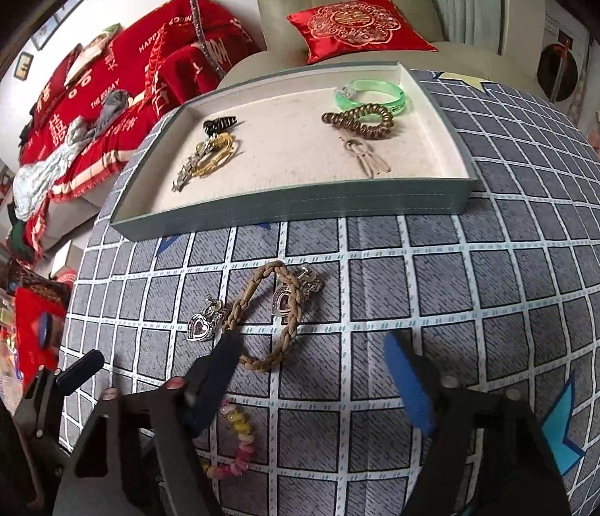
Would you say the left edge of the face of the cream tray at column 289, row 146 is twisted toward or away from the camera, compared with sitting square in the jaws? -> away from the camera
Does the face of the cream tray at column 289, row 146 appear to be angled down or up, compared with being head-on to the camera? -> up
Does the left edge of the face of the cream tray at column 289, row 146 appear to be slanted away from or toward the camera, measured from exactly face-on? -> away from the camera
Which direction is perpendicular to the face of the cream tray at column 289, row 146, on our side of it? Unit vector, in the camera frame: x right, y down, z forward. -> [-0.23, -0.44, -0.87]
